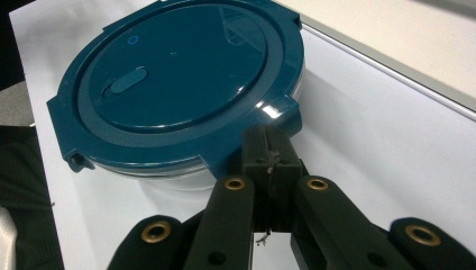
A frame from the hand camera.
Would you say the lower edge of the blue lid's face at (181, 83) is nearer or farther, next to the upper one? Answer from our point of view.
nearer
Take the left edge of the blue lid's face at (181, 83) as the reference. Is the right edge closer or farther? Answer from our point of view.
closer
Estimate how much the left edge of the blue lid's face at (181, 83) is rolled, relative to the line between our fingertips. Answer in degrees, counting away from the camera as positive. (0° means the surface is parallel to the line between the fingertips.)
9
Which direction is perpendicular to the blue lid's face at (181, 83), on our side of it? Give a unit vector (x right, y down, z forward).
(-0.15, -0.53, -0.84)
